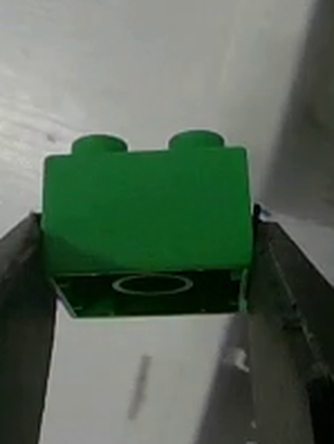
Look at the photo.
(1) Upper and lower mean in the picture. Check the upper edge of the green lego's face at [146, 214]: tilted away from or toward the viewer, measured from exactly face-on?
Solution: away from the viewer
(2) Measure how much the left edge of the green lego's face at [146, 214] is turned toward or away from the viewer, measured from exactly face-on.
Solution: away from the viewer by 7 degrees
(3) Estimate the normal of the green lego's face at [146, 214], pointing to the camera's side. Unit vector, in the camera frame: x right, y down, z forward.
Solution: x=-0.10, y=-0.27, z=-0.96
